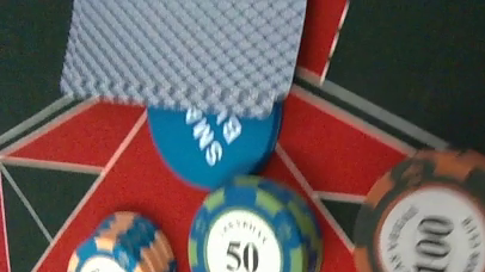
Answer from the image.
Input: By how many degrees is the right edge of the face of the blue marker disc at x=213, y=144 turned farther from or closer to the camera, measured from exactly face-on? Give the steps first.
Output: Normal (right, down, forward): (-0.62, -0.06, -0.78)
Result: Closer by 42°
